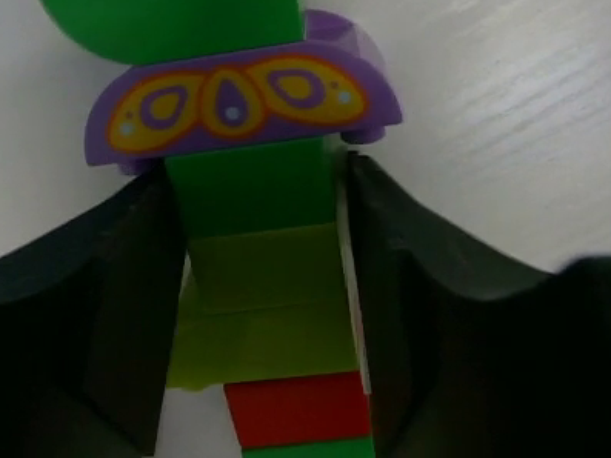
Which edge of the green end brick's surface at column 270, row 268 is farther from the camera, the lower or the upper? The lower edge
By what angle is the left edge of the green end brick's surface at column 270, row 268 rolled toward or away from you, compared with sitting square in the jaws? 2° away from me
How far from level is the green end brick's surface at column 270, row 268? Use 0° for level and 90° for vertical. 1°
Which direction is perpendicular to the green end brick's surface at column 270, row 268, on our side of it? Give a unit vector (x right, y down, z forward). [-0.02, 0.50, -0.87]
